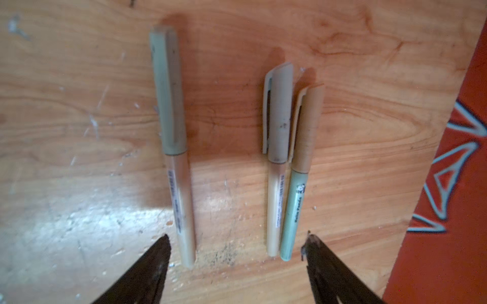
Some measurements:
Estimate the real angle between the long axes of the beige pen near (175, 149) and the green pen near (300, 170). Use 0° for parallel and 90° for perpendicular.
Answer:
4°
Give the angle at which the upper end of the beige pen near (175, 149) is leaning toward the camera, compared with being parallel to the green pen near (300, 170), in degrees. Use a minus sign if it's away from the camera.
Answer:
2
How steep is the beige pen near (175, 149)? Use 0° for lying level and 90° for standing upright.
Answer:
2°
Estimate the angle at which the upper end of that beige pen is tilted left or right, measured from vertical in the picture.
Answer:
left by 7°
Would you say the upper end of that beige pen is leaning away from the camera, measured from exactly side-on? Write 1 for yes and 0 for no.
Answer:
0
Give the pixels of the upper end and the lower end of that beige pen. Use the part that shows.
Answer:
(161, 25) and (190, 268)
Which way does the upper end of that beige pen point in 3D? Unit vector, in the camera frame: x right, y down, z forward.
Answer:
(0.02, -0.93, -0.37)
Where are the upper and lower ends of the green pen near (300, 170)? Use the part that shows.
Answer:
(314, 83) and (284, 260)
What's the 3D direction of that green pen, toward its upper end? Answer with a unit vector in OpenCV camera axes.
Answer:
(0.07, -0.95, -0.31)
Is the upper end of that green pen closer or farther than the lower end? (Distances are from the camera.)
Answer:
closer
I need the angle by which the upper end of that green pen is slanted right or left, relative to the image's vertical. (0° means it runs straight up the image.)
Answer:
right by 10°
